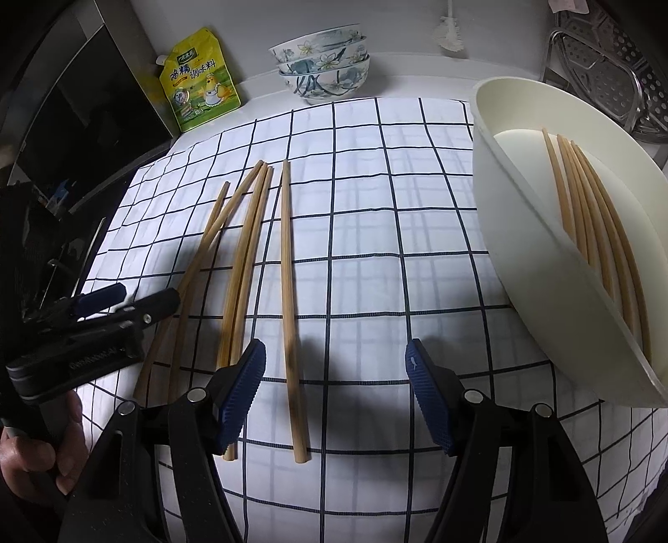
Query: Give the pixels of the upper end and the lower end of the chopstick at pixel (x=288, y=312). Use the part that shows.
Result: (x=286, y=159) and (x=302, y=462)
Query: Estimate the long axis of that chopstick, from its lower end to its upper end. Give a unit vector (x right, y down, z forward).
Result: [-0.12, -0.86, 0.49]
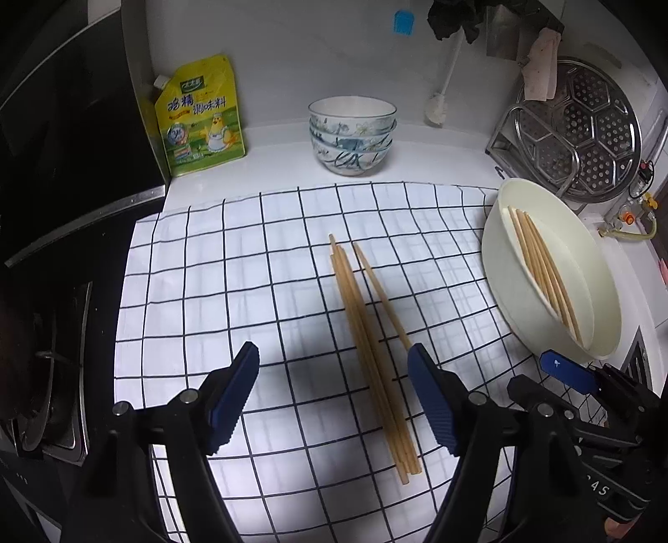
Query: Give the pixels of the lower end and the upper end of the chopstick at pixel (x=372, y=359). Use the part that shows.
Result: (x=411, y=482) and (x=330, y=234)
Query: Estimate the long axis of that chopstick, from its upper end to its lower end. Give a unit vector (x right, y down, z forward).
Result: [0.27, 0.84, -0.47]
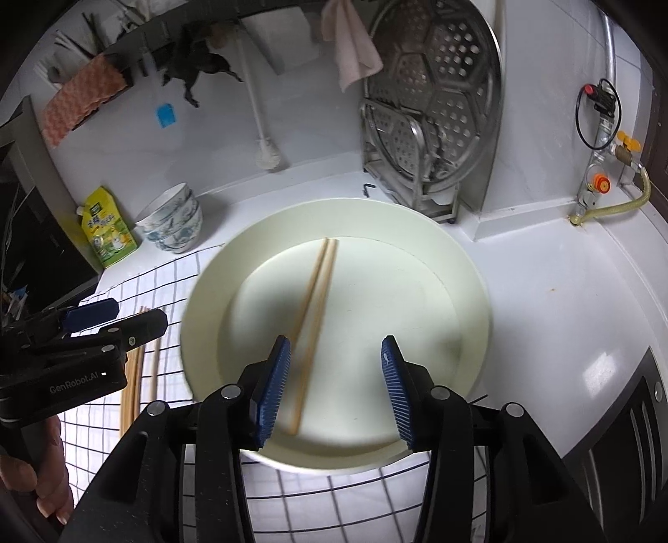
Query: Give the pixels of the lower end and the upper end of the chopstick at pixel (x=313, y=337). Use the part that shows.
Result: (x=293, y=435) and (x=334, y=239)
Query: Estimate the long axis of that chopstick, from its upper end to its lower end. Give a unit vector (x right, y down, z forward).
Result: [-0.15, 0.76, -0.63]
